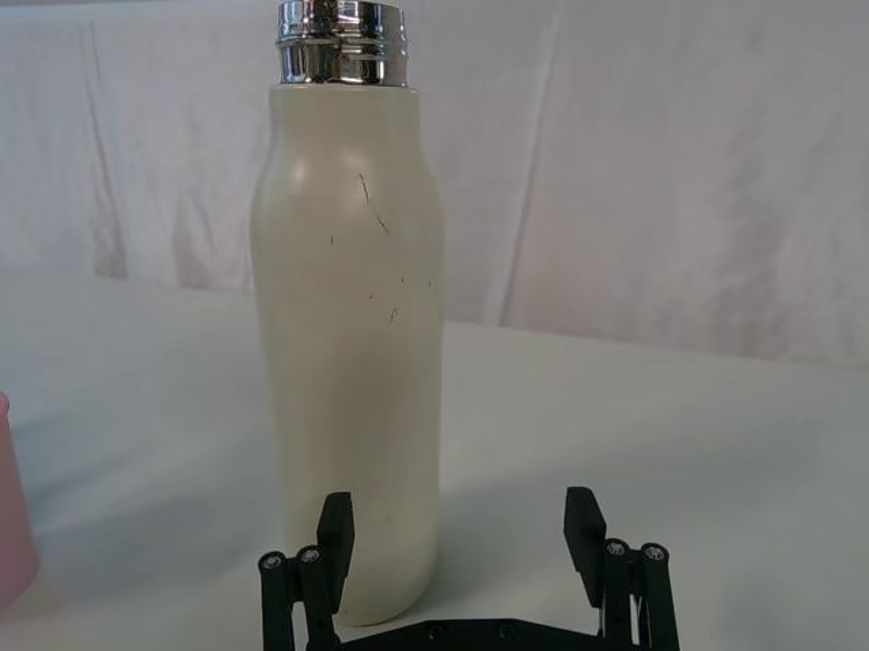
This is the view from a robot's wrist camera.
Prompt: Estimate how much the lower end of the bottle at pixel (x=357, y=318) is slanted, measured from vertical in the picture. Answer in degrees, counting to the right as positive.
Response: 6

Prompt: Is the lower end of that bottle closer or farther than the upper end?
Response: farther

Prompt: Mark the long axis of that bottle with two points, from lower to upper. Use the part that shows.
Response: (x=390, y=620) and (x=324, y=0)

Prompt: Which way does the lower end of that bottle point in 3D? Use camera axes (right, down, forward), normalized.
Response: (0.05, 0.95, 0.31)

